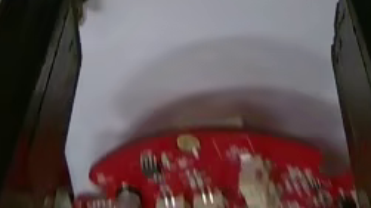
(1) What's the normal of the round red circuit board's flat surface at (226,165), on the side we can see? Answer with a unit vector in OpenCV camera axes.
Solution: [-0.10, 0.81, -0.58]
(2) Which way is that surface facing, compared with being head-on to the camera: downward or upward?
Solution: Down.
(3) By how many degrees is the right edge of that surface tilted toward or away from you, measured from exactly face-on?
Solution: 6 degrees toward.
